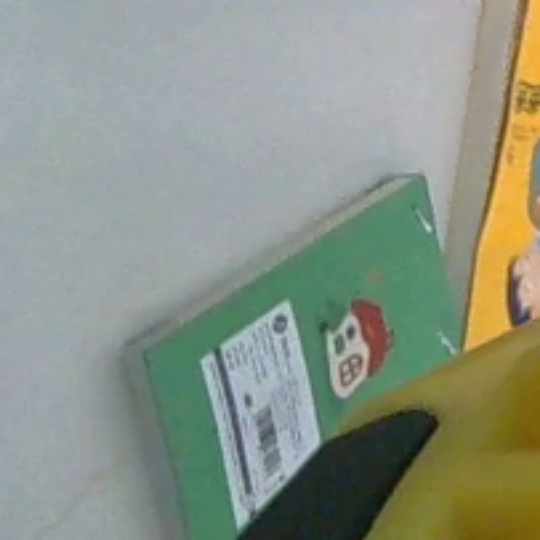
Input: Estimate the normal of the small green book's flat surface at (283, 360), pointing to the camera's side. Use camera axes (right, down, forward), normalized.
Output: x=0.73, y=0.02, z=-0.69
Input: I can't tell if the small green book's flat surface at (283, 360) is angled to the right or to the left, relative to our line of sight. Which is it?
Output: Right.
